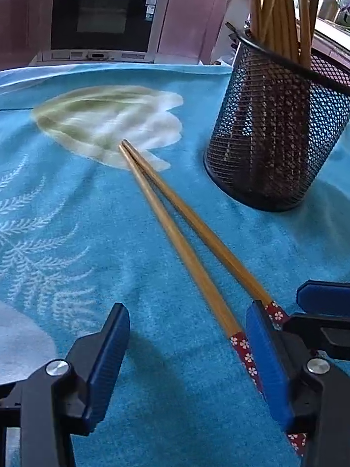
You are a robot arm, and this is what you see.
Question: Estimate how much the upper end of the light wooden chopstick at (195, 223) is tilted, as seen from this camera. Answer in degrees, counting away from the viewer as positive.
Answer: 27

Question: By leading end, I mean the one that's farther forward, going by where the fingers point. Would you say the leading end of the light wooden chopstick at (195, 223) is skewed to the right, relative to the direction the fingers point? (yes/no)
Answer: No.

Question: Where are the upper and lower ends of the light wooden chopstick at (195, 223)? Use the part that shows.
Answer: (122, 141) and (268, 305)

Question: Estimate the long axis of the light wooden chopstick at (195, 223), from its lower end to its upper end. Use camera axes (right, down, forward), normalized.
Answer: [-0.59, -0.70, 0.42]

